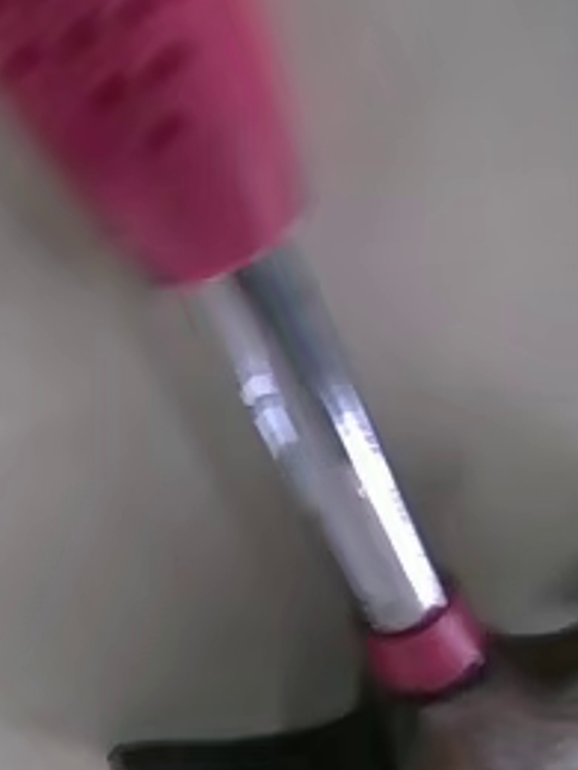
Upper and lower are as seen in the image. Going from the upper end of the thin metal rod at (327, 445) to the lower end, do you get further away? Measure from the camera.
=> Yes.
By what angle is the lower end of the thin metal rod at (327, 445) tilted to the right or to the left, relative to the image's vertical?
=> Right by 26 degrees.
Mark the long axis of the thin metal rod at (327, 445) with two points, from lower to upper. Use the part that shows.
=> (414, 626) and (242, 267)
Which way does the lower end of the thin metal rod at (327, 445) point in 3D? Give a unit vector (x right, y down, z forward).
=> x=0.41, y=0.85, z=0.33
